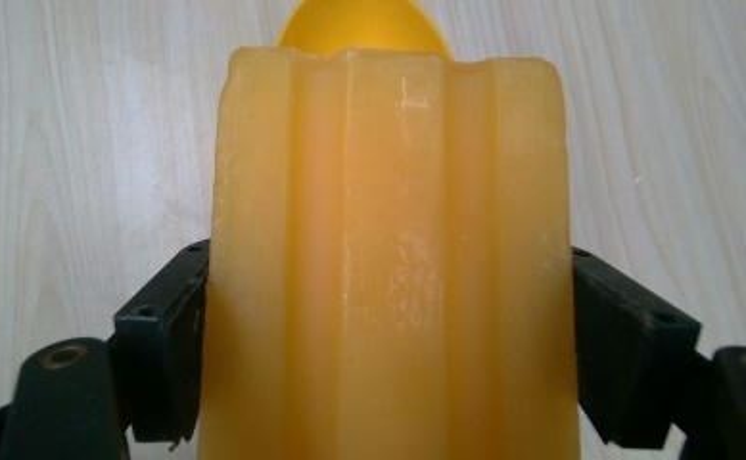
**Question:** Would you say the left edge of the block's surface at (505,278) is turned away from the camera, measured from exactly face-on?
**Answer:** no

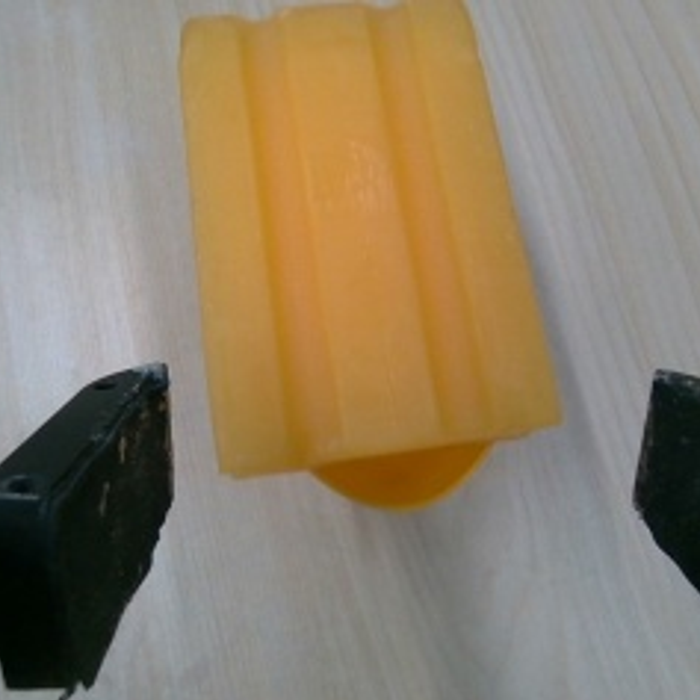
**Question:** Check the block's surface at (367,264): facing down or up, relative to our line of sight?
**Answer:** up

